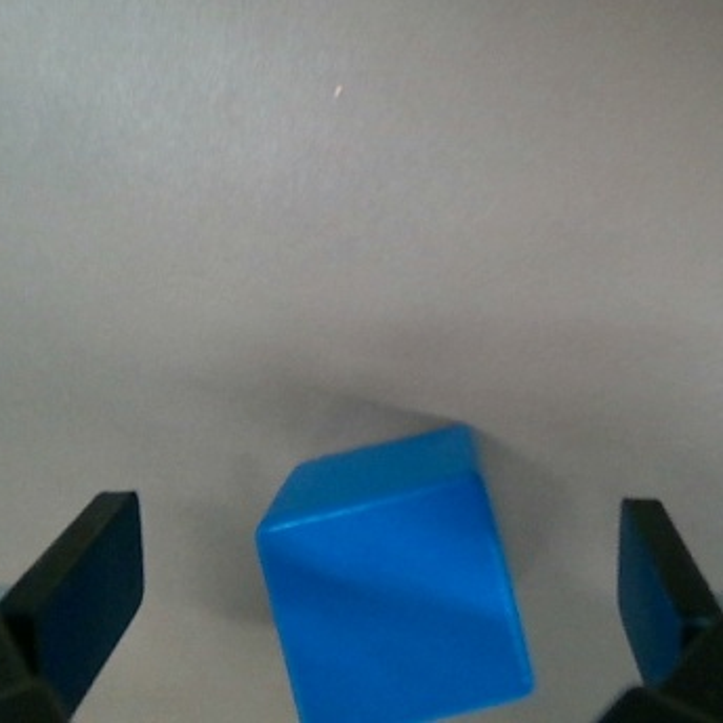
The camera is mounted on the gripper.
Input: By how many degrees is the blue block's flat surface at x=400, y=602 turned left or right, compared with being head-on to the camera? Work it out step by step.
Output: Normal (right, down, forward): (-0.09, 0.11, -0.99)
Result: left by 2°
